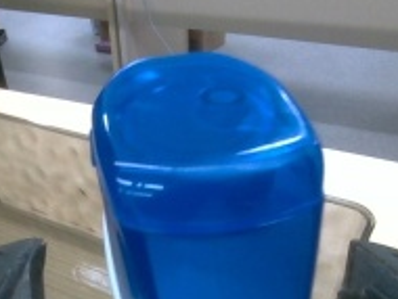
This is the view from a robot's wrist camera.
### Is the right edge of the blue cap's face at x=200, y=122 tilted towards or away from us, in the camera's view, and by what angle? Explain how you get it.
Normal (right, down, forward): (0.01, -0.82, -0.58)
Result: 1° away

